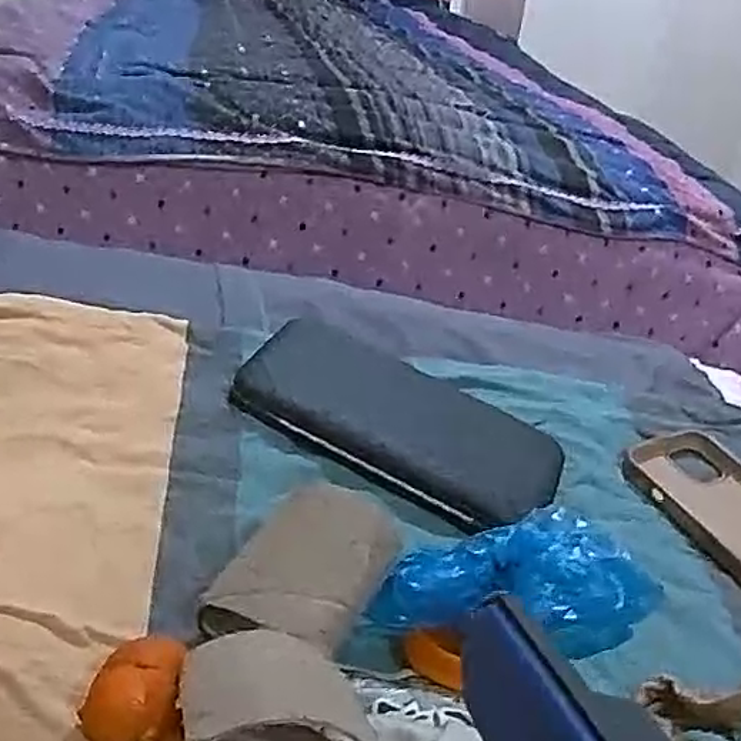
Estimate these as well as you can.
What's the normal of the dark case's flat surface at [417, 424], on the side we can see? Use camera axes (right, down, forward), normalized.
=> x=0.30, y=-0.77, z=-0.56
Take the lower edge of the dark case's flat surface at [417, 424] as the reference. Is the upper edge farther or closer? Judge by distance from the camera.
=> farther
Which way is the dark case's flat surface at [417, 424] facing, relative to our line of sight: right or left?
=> right
